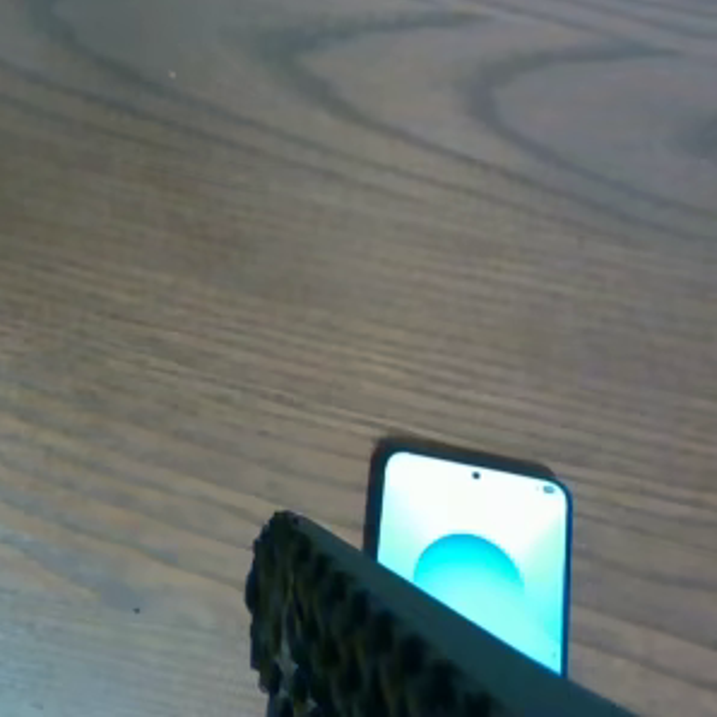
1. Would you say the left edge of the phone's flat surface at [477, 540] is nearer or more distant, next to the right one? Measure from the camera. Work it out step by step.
Normal (right, down, forward): (0.45, -0.14, -0.88)
Result: Nearer
